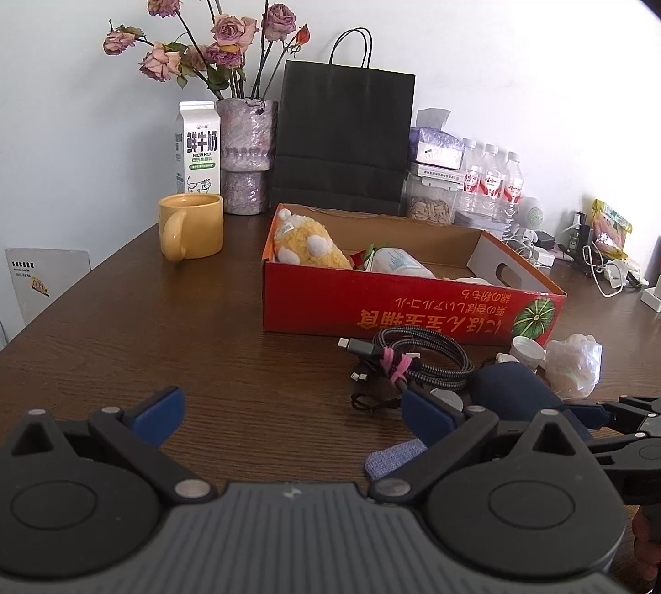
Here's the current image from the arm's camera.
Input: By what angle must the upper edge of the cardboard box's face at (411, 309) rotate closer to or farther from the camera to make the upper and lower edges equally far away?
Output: turn it 34 deg farther from the camera
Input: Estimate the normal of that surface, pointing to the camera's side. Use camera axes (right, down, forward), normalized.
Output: [0.06, 0.52, -0.85]
